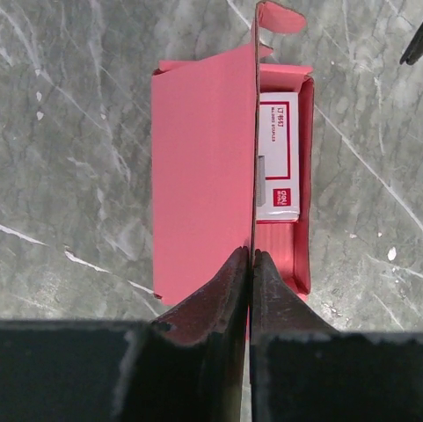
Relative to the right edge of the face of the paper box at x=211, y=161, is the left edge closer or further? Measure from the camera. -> Further.
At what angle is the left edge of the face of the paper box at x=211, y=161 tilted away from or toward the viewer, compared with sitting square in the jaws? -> 39° away from the viewer.
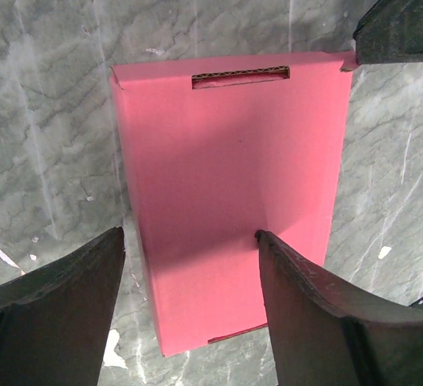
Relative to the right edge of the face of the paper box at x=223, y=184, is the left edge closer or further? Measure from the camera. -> Closer.
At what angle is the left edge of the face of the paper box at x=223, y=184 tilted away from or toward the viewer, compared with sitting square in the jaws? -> 18° toward the viewer.
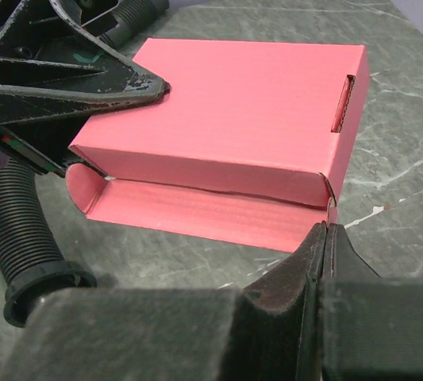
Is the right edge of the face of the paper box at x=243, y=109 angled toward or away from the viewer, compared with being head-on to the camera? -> Toward the viewer.
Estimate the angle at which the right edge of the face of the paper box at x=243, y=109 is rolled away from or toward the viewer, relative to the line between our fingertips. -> 7° toward the viewer.
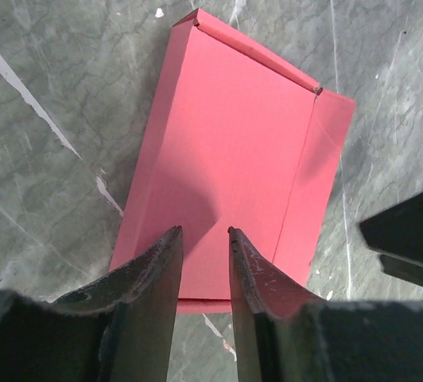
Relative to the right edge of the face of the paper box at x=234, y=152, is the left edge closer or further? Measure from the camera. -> Closer.
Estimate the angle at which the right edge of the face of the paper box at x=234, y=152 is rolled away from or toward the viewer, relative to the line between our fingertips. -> 32° away from the viewer.
